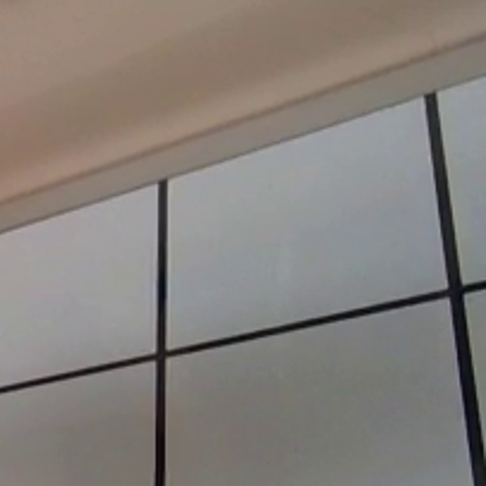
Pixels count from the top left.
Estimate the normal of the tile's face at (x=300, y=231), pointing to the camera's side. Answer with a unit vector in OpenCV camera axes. x=-0.25, y=-0.62, z=-0.74
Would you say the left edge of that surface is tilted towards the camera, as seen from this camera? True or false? False.
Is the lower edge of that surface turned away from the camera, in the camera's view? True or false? False.
